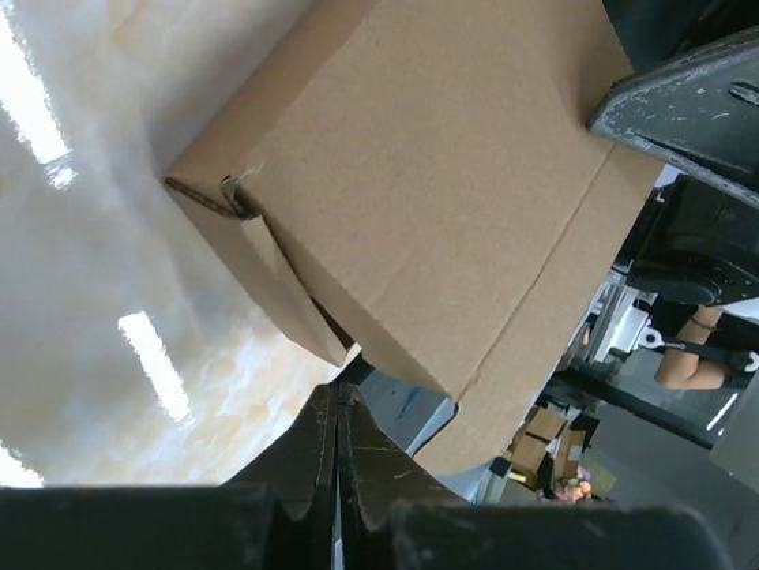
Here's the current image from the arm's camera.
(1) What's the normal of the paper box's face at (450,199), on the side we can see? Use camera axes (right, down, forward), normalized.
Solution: [0.59, 0.05, -0.80]
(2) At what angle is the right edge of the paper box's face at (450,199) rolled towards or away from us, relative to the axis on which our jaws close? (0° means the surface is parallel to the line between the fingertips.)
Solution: 33° away.
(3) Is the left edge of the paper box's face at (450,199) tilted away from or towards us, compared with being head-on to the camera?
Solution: Towards.
